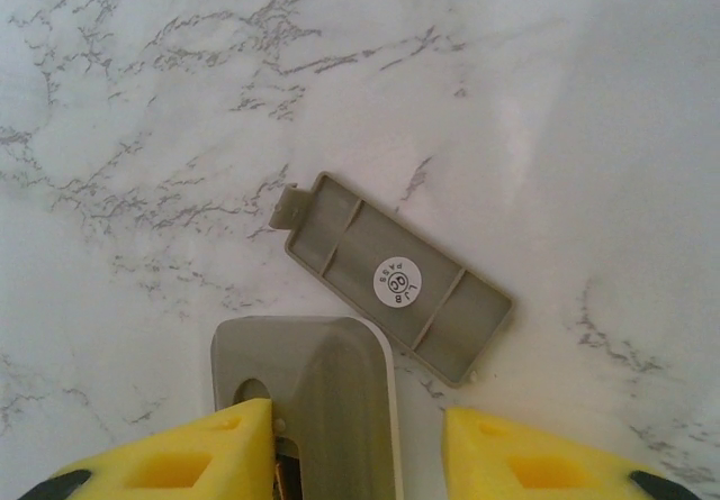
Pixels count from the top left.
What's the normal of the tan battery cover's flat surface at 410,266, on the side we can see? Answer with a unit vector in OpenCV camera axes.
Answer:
(-0.50, 0.03, -0.87)
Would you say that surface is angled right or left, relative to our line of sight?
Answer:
left
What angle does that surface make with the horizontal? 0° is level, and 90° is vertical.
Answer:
1 deg
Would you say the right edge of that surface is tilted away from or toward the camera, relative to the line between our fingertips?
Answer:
toward the camera
